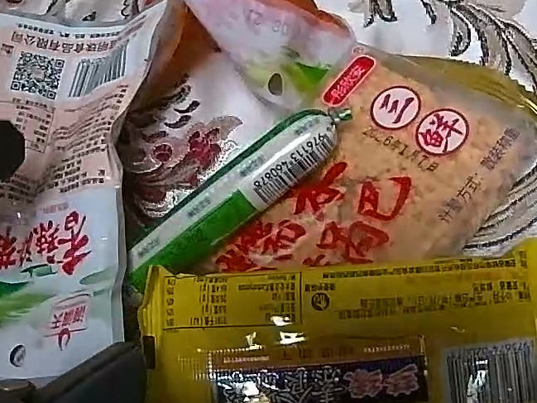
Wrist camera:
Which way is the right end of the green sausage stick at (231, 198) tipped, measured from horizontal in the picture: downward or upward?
upward
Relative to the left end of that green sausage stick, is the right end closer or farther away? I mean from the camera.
closer
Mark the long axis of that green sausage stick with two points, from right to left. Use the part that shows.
(338, 115) and (126, 282)
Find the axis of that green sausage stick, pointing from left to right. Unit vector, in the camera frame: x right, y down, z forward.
x=0.79, y=-0.61, z=-0.11
